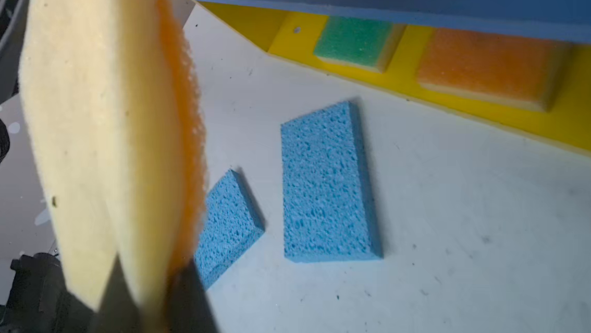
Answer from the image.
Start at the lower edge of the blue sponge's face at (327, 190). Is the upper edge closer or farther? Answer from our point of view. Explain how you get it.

Normal (right, down, forward): (-0.61, -0.33, -0.72)
Result: farther

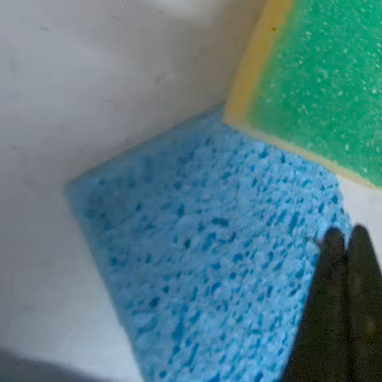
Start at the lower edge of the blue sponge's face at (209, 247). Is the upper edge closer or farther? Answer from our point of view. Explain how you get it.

Normal (right, down, forward): (0.37, 0.12, -0.92)
Result: closer

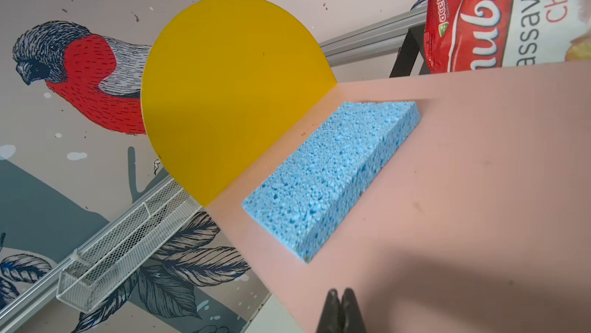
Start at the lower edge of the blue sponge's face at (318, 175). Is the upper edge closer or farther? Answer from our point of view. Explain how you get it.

Normal (right, down, forward): (-0.52, -0.70, -0.49)
Result: farther

